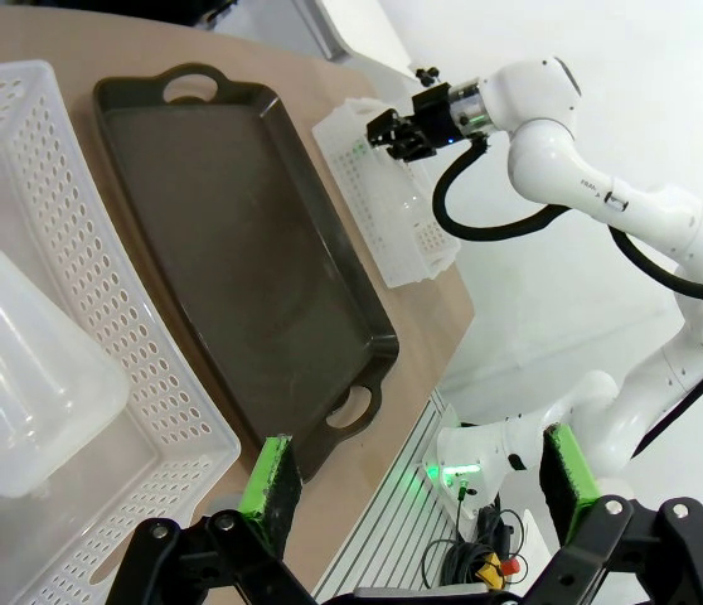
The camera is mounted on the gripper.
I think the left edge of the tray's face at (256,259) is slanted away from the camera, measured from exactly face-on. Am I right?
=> no
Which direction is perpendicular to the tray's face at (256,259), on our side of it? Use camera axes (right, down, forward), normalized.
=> x=0.80, y=-0.32, z=-0.51
